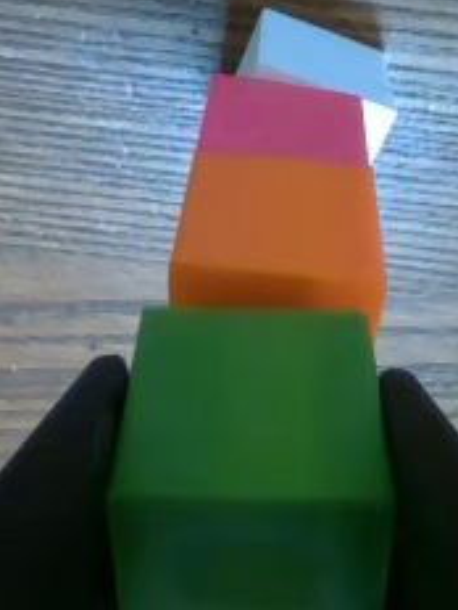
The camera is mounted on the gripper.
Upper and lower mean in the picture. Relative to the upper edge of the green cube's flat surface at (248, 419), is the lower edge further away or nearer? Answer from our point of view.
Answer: Nearer
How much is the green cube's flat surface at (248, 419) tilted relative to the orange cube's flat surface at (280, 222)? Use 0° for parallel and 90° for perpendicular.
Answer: 4°
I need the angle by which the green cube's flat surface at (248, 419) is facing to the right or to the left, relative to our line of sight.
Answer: 0°
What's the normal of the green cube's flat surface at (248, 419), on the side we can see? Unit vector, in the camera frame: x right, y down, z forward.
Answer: [-0.02, -0.67, -0.74]
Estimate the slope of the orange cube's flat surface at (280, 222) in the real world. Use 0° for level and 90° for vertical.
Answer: 85°
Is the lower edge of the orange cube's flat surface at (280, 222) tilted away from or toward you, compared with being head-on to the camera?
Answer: Toward
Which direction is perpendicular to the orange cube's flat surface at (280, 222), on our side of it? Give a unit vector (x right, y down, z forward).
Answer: [0.02, -0.72, -0.70]
